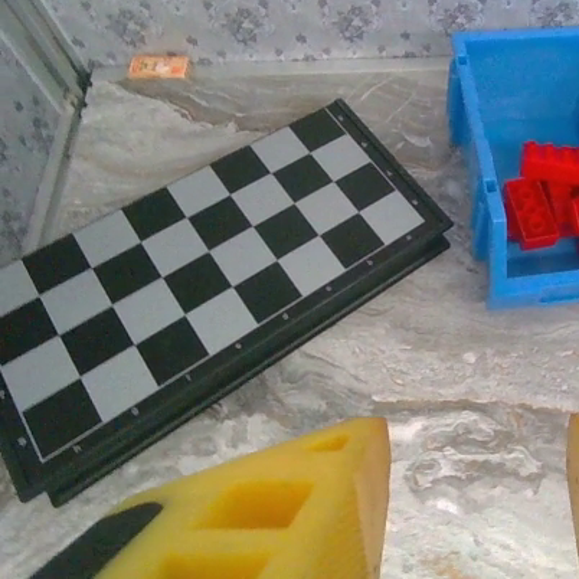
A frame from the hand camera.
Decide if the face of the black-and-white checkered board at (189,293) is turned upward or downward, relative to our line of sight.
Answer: Up.
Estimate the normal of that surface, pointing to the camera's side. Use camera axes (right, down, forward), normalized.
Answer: x=-0.18, y=-0.41, z=-0.89
